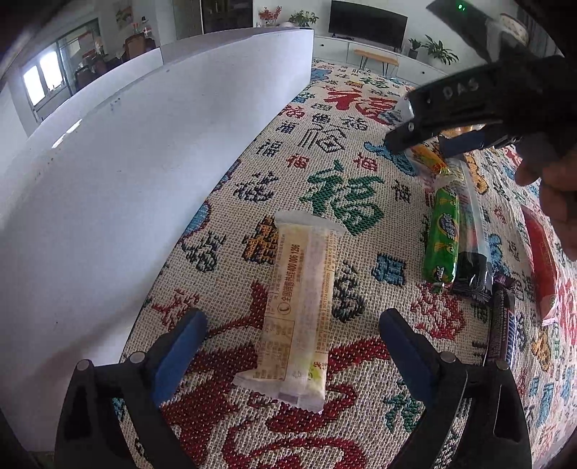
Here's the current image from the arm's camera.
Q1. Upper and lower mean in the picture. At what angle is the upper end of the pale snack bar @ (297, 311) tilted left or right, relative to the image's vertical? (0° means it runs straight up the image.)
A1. 8 deg right

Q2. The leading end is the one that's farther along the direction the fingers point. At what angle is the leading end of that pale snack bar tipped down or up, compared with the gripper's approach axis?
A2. 43 deg up

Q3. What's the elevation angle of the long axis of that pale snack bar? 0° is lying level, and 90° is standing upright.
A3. 3 deg

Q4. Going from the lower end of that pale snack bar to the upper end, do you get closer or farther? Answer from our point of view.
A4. Farther

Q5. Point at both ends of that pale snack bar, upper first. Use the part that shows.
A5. (309, 212) and (283, 409)

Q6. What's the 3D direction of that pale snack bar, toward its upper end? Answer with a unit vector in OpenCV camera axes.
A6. (0.14, -0.80, 0.58)

